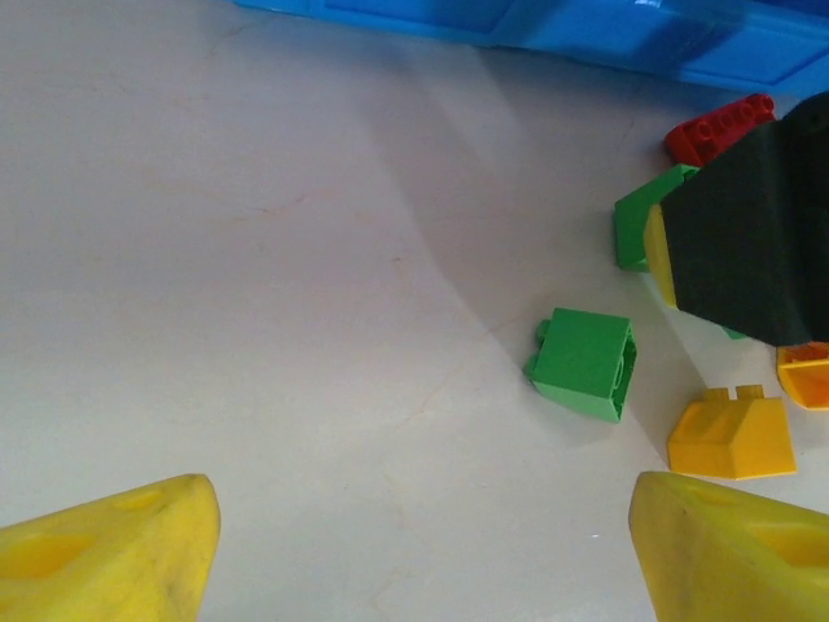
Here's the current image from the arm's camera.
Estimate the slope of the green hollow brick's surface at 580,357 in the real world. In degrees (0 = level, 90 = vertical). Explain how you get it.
Normal (right, down, forward): (-0.46, -0.45, -0.77)
Up: (0.30, -0.21, -0.93)
Result: 47°
